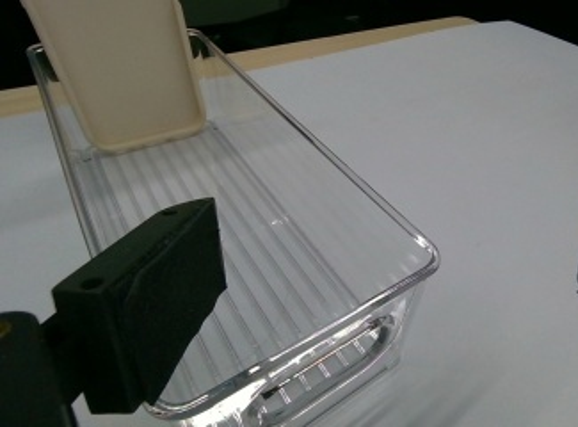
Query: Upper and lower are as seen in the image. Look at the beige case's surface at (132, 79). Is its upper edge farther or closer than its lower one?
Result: Closer
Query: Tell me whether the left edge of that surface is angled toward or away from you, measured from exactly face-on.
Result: Toward
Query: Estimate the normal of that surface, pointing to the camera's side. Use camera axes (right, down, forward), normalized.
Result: (0.46, 0.50, -0.73)
